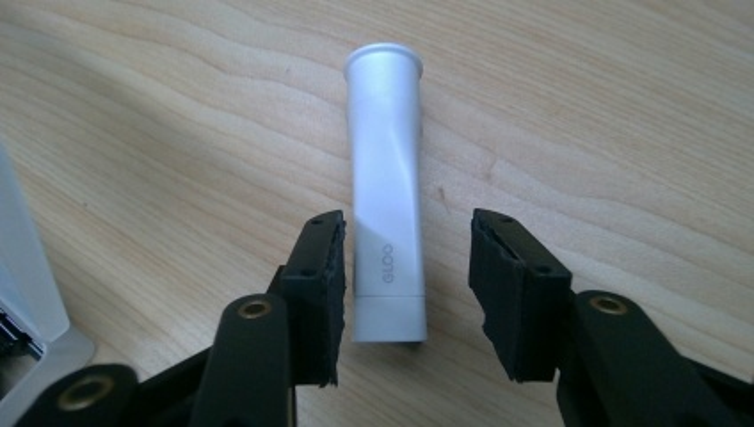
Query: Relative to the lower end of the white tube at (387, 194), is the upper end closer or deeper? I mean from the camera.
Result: deeper
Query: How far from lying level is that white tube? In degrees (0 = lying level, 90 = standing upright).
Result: 2 deg
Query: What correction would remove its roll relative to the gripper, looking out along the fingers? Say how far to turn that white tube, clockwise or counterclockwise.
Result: 0 deg
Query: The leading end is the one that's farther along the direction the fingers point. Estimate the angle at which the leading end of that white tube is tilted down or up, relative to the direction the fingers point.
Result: 57 deg up
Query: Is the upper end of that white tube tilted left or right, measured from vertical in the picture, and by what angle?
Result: 1 deg left
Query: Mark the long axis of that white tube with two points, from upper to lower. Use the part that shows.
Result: (385, 43) and (388, 341)
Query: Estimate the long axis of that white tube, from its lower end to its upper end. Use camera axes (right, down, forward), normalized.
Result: x=0.00, y=-0.96, z=0.27
